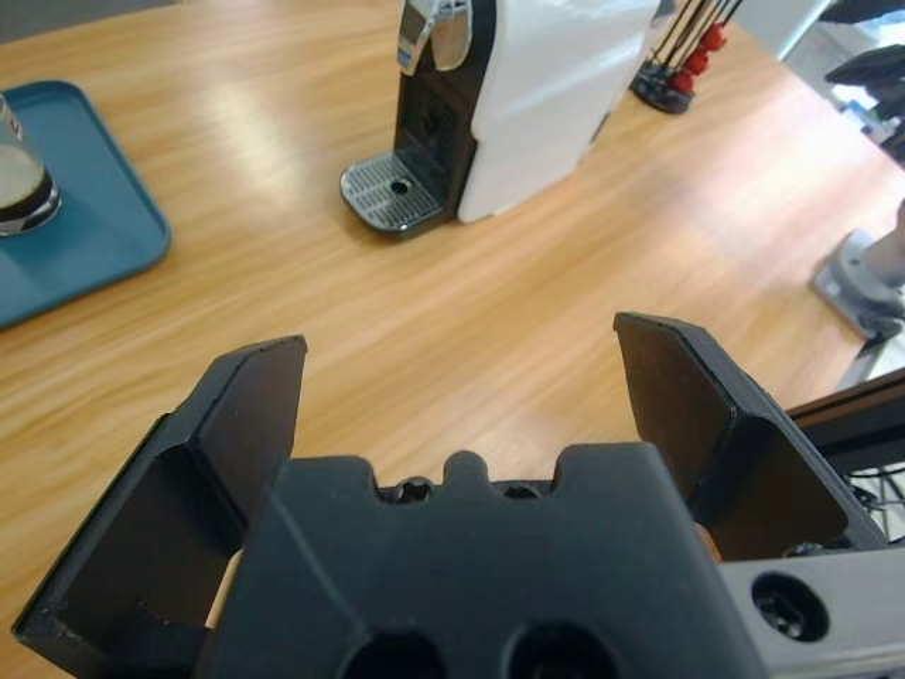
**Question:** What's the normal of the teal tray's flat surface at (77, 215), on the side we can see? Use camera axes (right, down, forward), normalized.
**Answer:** (0.22, -0.44, -0.87)

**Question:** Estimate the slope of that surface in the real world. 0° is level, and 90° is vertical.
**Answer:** 0 degrees

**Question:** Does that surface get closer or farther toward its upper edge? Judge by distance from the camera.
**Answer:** farther

